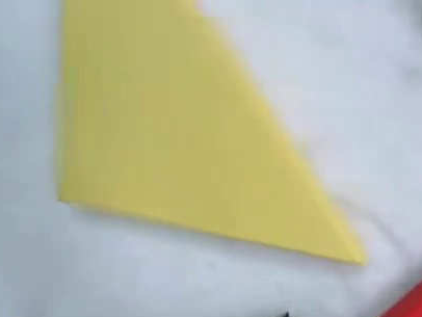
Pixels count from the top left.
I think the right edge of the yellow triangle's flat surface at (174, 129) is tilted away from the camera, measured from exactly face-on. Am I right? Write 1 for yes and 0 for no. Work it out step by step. Normal (right, down, forward): (-0.25, 0.13, -0.96)
Result: 0
